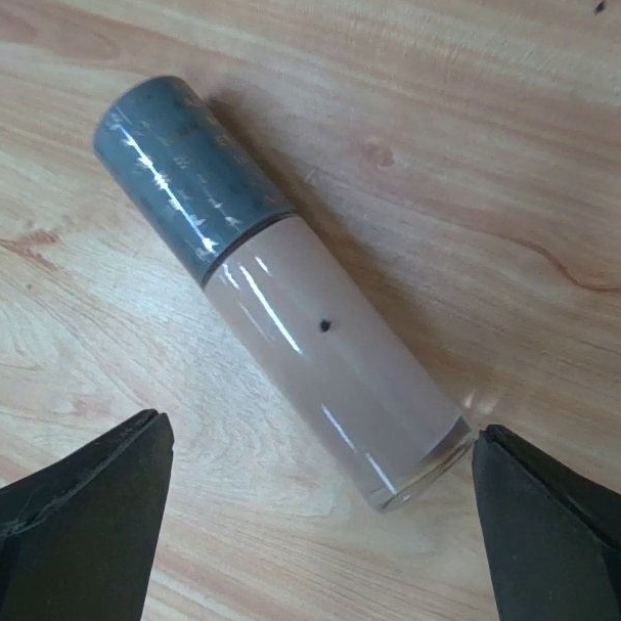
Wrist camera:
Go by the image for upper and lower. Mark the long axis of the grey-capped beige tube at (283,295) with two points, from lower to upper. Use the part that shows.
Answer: (436,478) and (117,98)
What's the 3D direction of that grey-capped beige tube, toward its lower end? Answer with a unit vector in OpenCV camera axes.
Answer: [0.64, 0.76, -0.13]
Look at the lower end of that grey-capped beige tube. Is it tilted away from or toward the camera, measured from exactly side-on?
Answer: Toward the camera.
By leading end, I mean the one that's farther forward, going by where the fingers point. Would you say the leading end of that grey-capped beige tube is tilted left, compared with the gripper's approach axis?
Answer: Yep.
